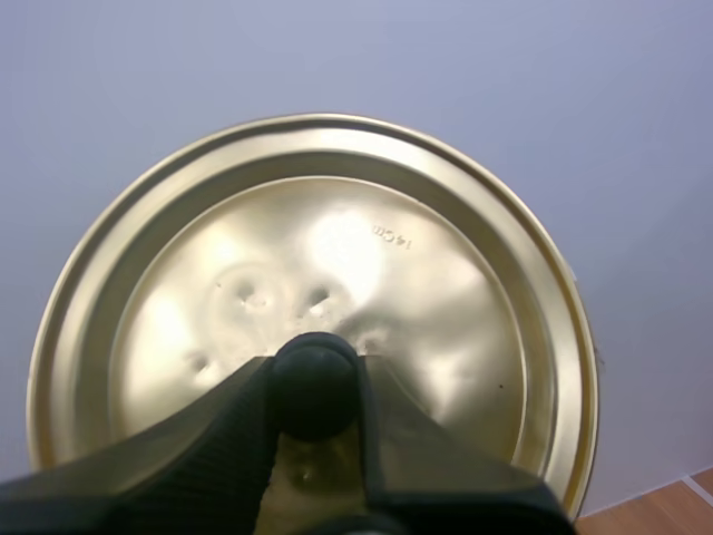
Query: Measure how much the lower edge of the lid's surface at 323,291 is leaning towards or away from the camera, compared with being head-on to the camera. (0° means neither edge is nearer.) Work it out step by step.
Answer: Normal (right, down, forward): [0.00, -0.08, -1.00]
Result: Towards by 2°
